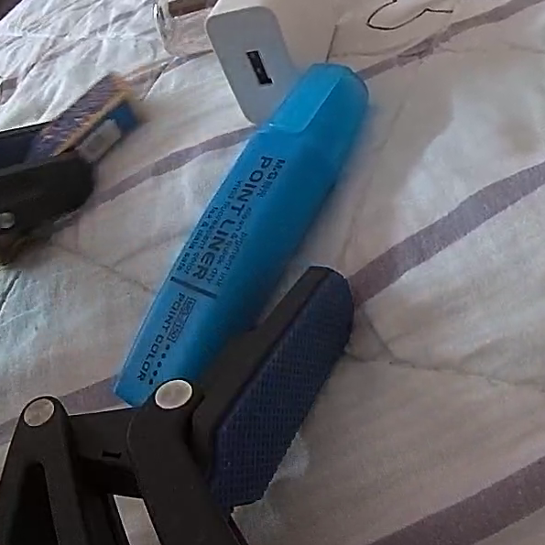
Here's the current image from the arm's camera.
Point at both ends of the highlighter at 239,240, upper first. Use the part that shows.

355,73 and 144,415

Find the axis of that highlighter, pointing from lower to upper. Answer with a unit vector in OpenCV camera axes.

(0.50, -0.82, 0.27)

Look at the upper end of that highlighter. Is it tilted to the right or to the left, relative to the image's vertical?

right

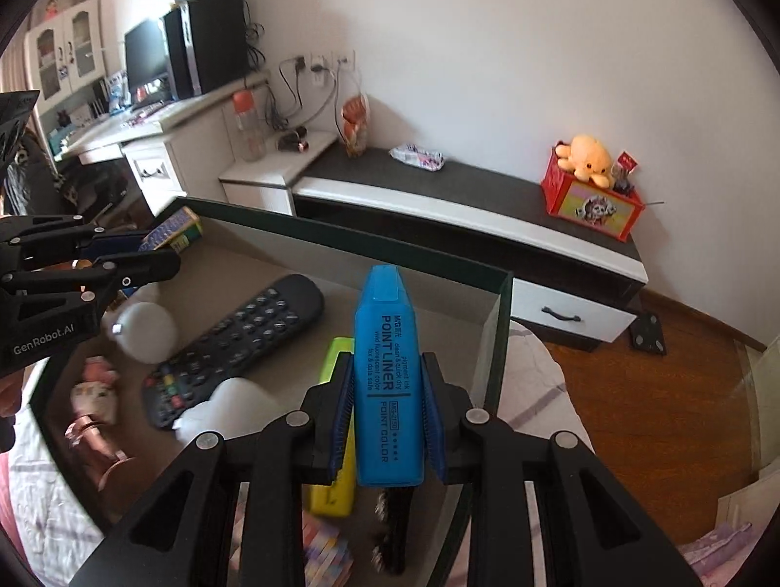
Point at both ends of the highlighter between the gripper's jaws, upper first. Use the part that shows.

382,265 and 392,486

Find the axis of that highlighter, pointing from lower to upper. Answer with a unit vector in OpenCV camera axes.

(-0.05, -0.79, 0.62)

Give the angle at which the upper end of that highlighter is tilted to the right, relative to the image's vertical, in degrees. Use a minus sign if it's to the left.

-3

